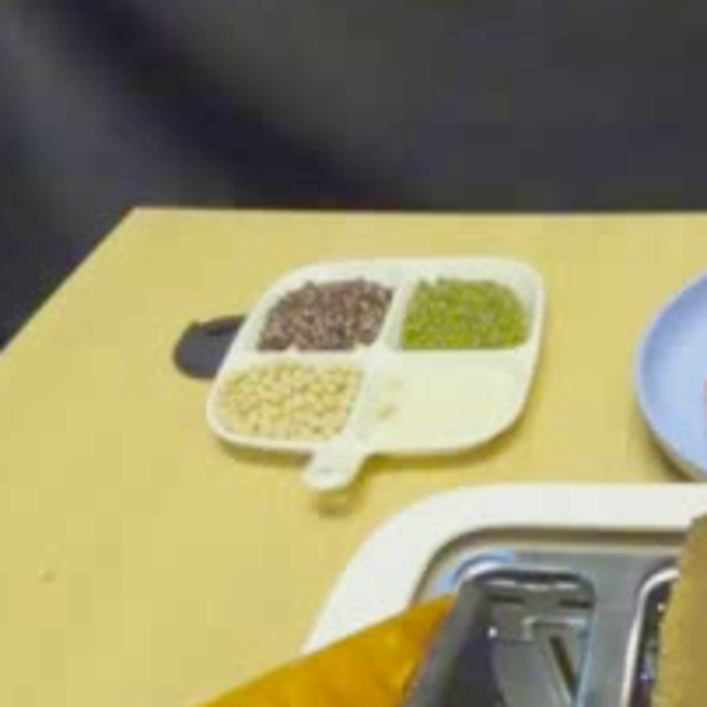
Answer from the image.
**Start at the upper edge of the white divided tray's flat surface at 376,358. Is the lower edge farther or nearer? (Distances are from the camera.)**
Nearer.

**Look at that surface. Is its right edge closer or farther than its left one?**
Closer.

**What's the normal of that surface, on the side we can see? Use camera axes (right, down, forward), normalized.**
x=-0.21, y=-0.75, z=-0.62

